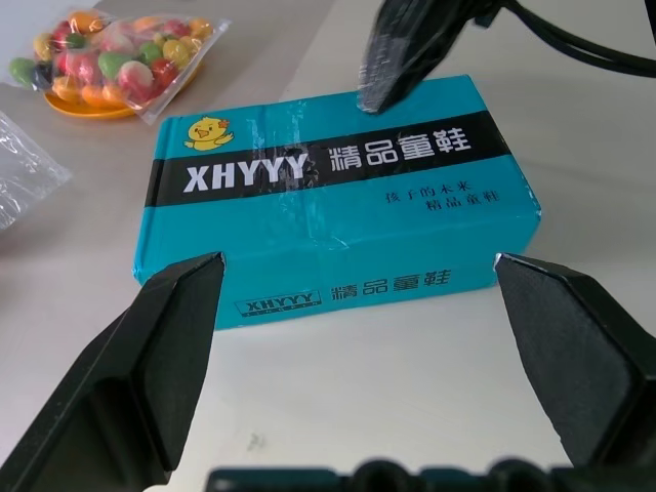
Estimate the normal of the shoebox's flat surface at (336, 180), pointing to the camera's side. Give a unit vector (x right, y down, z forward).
(-0.09, -0.54, -0.84)
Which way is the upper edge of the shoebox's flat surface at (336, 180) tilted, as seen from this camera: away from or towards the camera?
away from the camera
